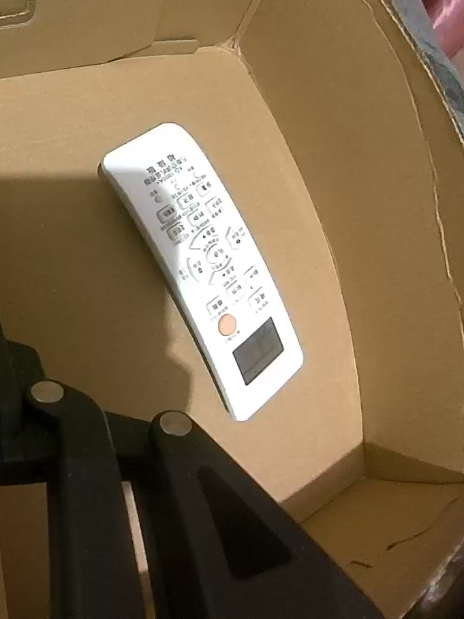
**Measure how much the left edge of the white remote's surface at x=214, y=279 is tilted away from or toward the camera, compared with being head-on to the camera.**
32 degrees toward the camera

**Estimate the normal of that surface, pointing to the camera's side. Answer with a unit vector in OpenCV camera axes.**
[0.56, -0.04, -0.83]

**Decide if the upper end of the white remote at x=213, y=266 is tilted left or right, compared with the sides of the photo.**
left

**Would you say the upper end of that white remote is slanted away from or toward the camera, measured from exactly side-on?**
toward the camera

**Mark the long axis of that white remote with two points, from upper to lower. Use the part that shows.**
x=137, y=133 and x=271, y=406

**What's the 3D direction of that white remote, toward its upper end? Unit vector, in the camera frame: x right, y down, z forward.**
[-0.45, -0.85, -0.27]

